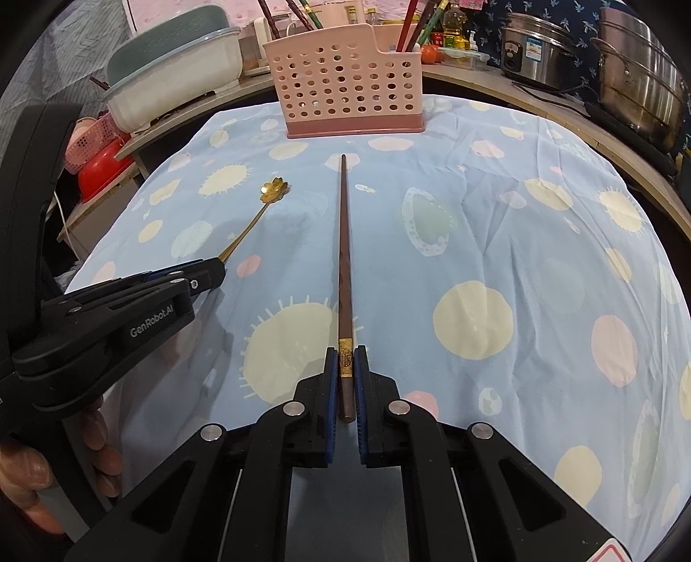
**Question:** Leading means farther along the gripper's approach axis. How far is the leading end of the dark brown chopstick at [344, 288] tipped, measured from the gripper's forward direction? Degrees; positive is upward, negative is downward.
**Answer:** 37

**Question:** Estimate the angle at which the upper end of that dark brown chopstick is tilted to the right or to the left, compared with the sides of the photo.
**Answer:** 1° left.

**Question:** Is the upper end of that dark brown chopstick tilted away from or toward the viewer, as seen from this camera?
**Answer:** Away.

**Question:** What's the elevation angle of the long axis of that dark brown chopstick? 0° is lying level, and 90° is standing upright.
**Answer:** 2°.

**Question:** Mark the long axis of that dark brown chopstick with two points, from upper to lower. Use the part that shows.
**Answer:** [343, 154] and [346, 423]

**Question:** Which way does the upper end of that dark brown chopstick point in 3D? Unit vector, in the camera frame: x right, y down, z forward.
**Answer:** (-0.01, -0.76, 0.65)

